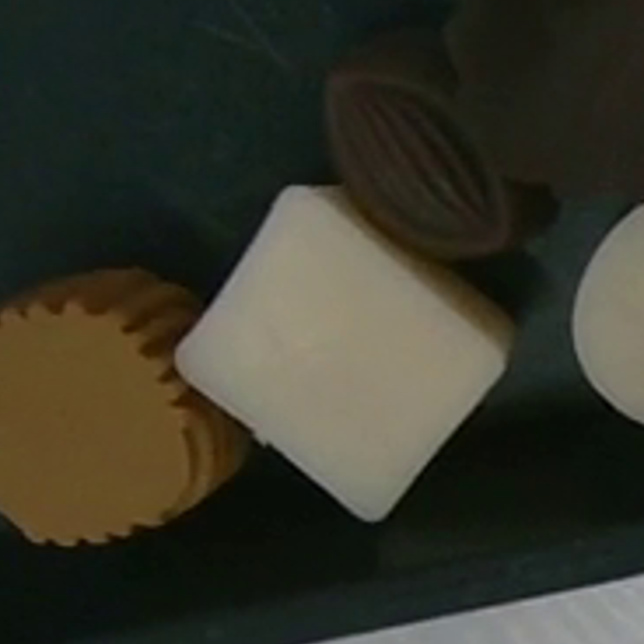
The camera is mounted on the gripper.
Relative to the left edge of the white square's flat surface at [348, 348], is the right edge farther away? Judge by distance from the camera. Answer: no
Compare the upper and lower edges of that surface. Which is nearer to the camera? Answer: the upper edge
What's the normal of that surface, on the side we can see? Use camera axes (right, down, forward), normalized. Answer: (-0.32, 0.21, -0.92)
